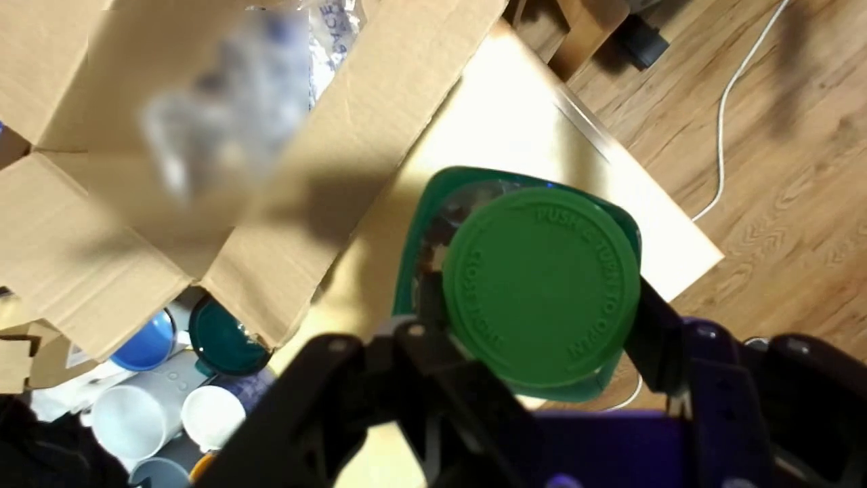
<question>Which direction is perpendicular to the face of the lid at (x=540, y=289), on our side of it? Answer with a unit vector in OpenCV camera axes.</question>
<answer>x=-0.02, y=-0.11, z=-0.99</answer>
